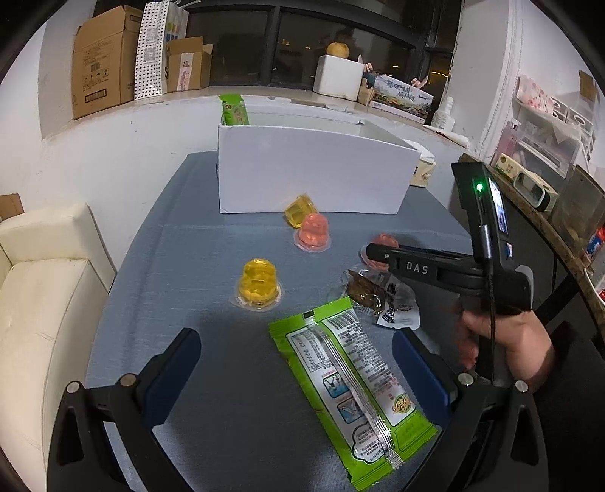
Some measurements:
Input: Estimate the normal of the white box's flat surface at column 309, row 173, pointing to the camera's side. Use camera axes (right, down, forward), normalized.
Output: x=0.24, y=0.68, z=-0.69
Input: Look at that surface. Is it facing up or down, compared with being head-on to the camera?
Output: down
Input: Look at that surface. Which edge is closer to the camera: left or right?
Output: the left edge
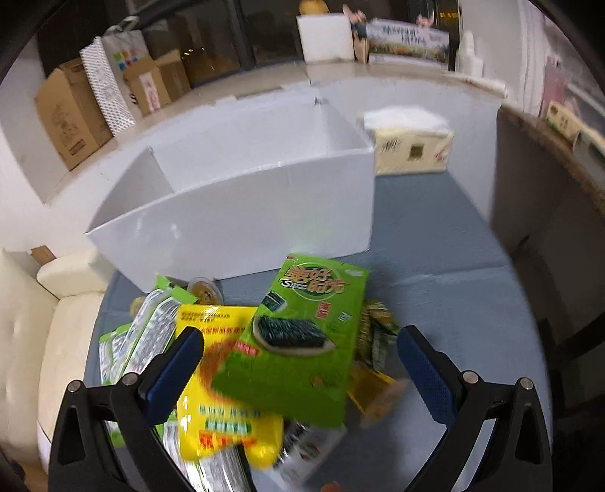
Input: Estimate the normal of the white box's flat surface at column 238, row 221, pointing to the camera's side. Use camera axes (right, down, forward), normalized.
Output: x=0.13, y=0.75, z=-0.64
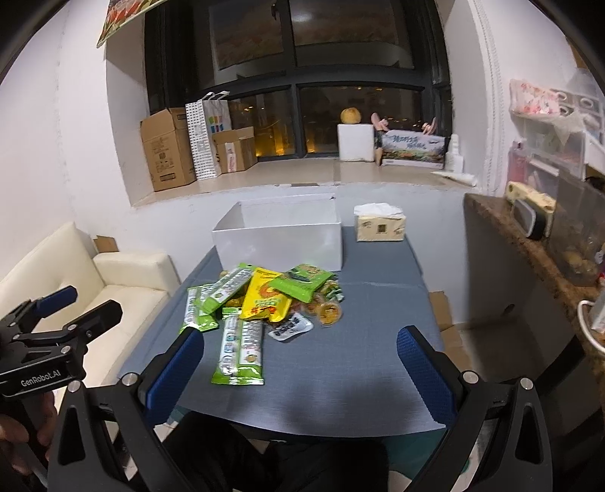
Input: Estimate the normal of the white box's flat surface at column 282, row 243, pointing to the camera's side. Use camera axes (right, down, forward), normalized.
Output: x=-0.07, y=0.52, z=-0.85
